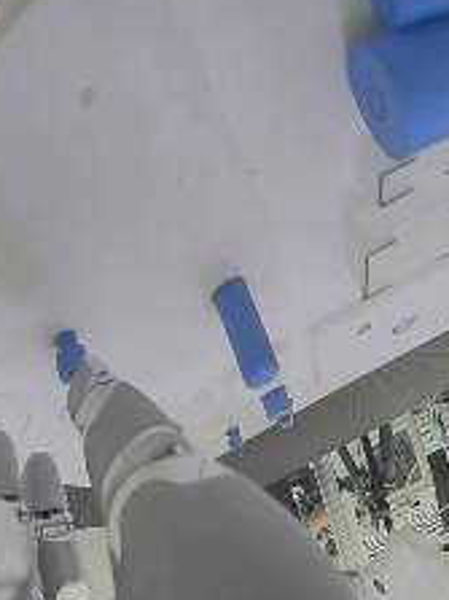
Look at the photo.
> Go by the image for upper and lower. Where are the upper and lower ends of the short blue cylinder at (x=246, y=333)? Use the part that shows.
(x=225, y=282) and (x=266, y=384)
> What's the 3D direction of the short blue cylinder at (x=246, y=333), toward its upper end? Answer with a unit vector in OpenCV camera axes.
x=-0.38, y=-0.75, z=0.54
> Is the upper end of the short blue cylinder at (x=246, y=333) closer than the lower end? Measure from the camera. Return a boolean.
false
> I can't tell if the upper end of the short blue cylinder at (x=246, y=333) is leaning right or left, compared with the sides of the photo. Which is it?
left
